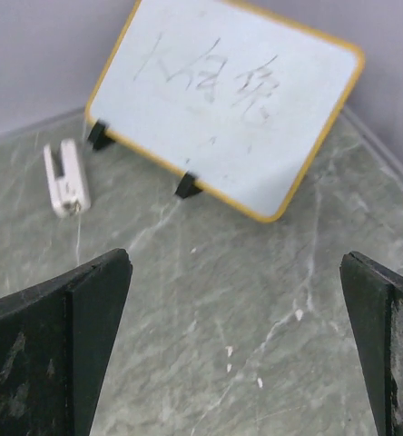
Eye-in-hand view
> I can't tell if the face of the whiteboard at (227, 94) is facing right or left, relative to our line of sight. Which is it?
Left.
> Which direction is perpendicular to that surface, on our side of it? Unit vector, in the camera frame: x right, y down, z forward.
[-0.40, -0.05, -0.92]
